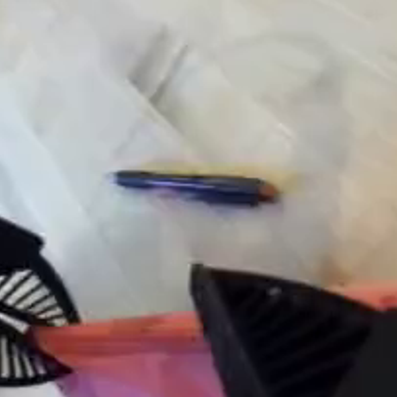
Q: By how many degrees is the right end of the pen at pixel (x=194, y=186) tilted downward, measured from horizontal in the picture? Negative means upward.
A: 7
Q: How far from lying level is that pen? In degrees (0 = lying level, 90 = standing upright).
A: 1 degree
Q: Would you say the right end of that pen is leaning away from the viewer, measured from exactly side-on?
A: nope
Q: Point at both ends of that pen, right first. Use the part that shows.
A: (x=278, y=196) and (x=114, y=176)
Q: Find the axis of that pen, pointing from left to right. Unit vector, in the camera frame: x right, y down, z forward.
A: (0.69, 0.10, -0.72)
